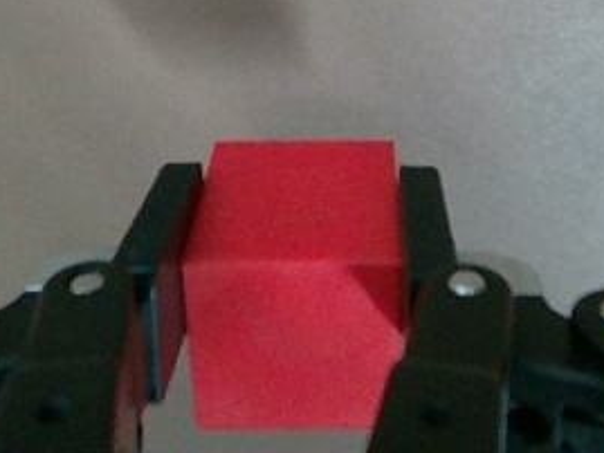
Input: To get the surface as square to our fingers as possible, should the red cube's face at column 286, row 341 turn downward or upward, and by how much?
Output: Turn it 13 degrees upward
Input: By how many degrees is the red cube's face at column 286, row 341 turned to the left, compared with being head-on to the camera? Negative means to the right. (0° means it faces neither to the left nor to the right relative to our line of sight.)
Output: 5
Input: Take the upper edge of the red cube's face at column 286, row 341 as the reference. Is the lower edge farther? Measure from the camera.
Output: Yes
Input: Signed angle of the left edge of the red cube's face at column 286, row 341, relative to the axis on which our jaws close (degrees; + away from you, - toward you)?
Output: 0
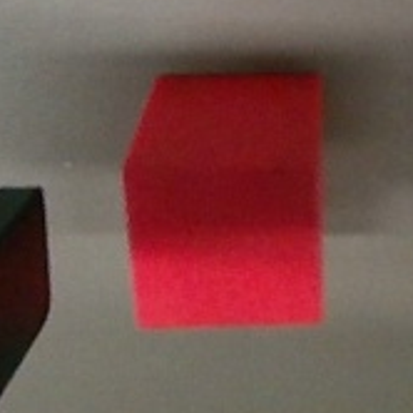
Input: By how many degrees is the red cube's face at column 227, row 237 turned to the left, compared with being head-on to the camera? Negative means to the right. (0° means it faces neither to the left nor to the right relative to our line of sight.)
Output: 7
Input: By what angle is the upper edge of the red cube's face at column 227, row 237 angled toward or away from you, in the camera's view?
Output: 30 degrees toward me
